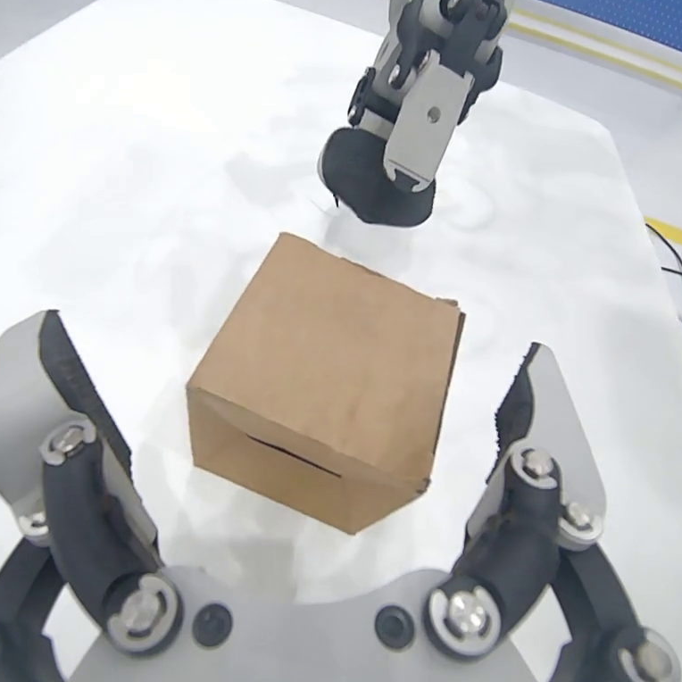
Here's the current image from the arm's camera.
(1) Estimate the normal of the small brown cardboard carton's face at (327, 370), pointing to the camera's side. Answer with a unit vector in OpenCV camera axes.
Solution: [0.24, -0.50, -0.83]
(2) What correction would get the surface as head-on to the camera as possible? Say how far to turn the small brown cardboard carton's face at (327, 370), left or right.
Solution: turn it left by 14°
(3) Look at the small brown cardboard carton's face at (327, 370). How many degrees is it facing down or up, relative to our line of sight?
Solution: up by 27°
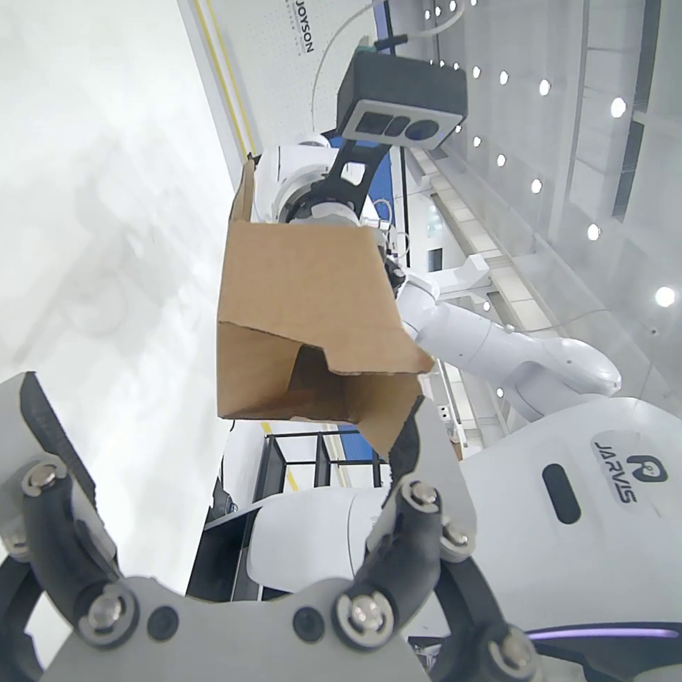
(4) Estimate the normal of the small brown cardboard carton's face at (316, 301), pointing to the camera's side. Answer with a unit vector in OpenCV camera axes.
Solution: [0.26, -0.70, -0.66]
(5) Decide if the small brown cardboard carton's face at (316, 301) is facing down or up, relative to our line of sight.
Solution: up
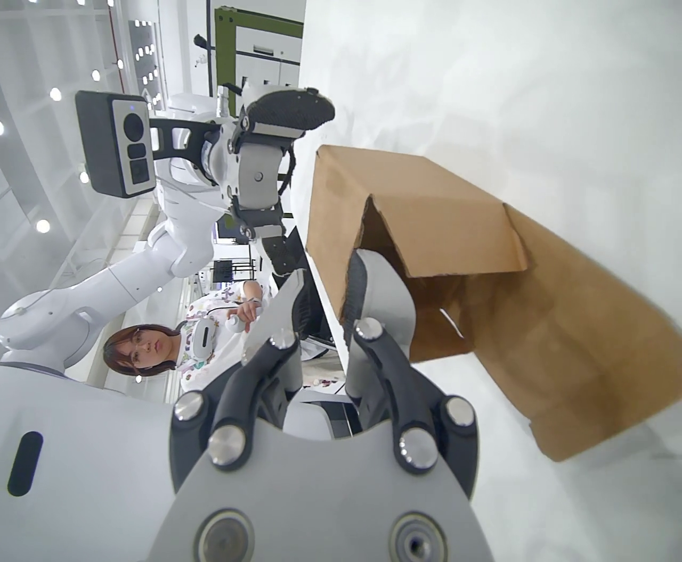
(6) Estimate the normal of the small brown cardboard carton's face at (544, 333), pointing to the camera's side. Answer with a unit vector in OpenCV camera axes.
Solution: [-0.94, 0.08, -0.34]
